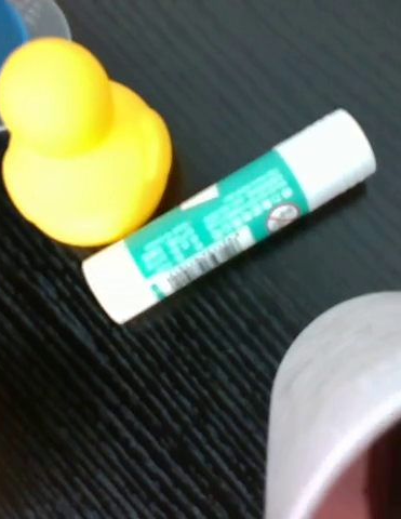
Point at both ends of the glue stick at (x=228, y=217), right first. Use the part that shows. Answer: (x=363, y=133) and (x=96, y=298)
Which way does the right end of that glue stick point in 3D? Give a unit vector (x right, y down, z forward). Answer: [0.85, -0.53, 0.07]
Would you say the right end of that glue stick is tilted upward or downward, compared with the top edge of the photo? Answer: up
